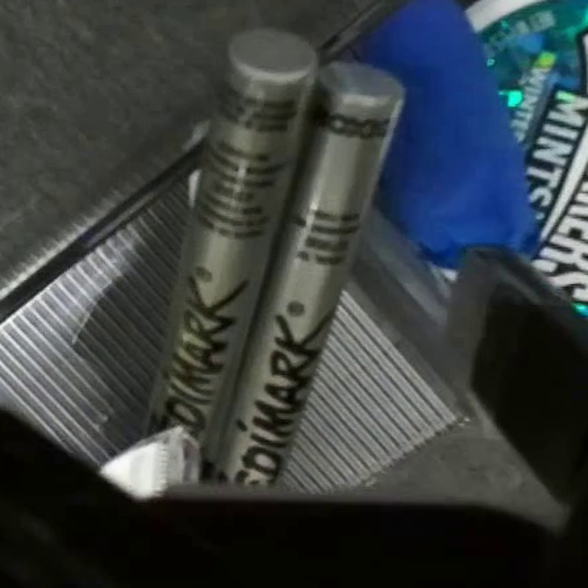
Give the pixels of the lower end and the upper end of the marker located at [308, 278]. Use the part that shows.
[238, 488] and [376, 68]
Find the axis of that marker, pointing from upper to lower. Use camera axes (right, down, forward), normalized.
x=-0.28, y=0.84, z=0.46
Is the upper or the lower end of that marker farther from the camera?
Lower
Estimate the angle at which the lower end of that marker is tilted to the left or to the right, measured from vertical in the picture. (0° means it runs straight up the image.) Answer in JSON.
{"direction": "left", "degrees": 18}
